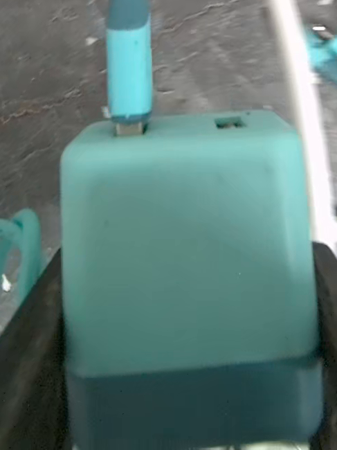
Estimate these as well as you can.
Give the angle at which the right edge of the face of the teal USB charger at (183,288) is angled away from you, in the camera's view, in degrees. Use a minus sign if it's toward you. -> 0
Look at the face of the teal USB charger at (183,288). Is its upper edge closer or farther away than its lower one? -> closer
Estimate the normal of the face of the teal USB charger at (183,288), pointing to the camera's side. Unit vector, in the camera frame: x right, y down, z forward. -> (-0.03, 0.30, -0.95)
